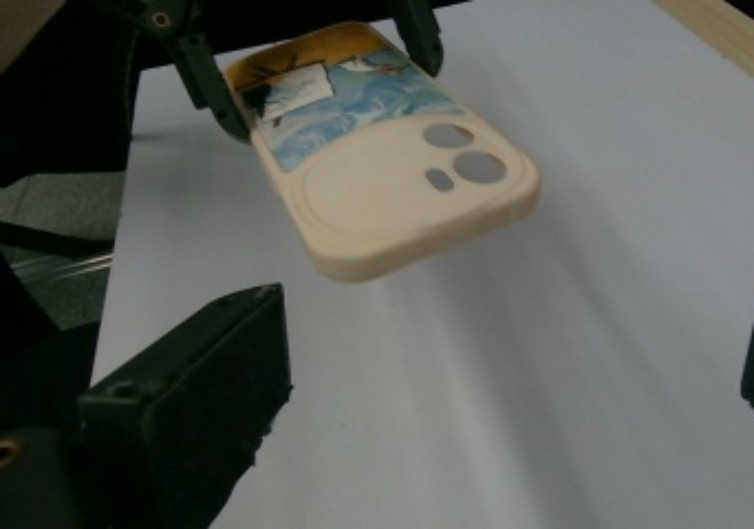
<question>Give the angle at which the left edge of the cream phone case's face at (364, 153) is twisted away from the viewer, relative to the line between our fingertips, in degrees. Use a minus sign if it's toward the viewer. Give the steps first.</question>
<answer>Normal (right, down, forward): x=-0.19, y=-0.63, z=-0.75
Line between the fingertips: x=0.98, y=0.01, z=-0.18
Result: 4</answer>
